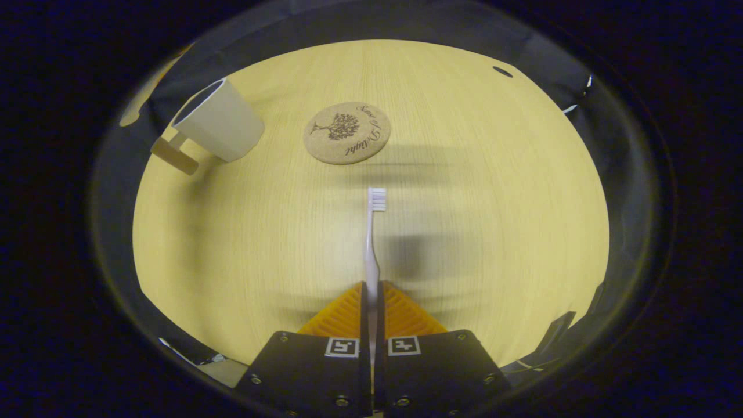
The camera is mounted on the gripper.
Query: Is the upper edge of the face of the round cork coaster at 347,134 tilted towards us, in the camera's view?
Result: No.
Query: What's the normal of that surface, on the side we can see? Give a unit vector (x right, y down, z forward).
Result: x=-0.04, y=-0.21, z=-0.98
